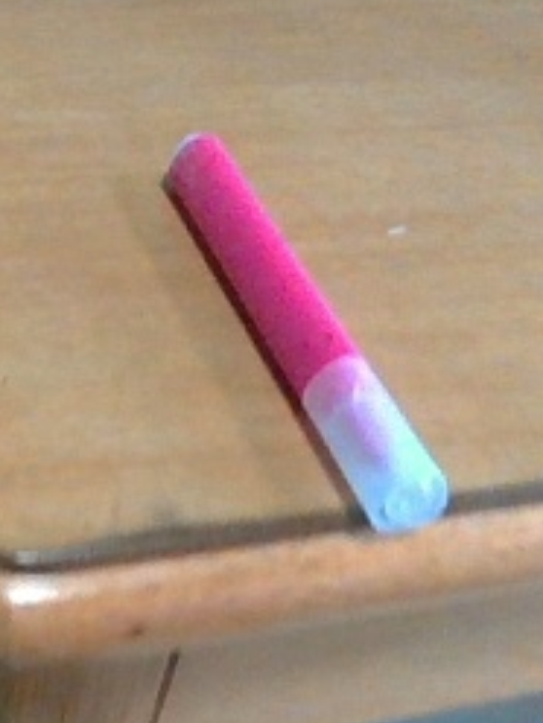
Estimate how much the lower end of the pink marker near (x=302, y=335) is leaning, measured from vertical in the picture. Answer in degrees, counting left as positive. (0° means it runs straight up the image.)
-32
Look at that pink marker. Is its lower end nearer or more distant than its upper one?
Nearer
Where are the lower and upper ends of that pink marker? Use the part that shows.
(x=421, y=527) and (x=181, y=143)
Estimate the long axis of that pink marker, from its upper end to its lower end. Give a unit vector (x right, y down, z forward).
(0.36, 0.61, -0.71)
